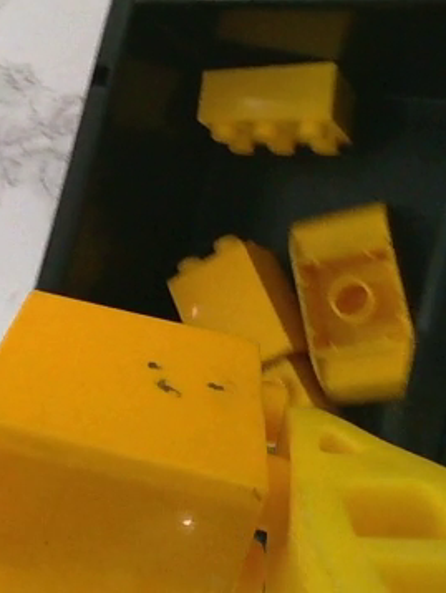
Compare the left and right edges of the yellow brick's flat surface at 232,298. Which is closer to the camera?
Right.
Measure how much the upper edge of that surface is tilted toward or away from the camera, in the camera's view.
Away by 4°.
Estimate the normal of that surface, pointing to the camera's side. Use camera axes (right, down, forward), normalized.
(-0.41, -0.07, -0.91)
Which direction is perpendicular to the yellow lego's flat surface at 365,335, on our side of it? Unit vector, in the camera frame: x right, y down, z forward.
(-0.44, -0.13, -0.89)
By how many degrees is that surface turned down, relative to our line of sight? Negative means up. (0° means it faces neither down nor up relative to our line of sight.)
-5
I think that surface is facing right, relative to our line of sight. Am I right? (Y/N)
N
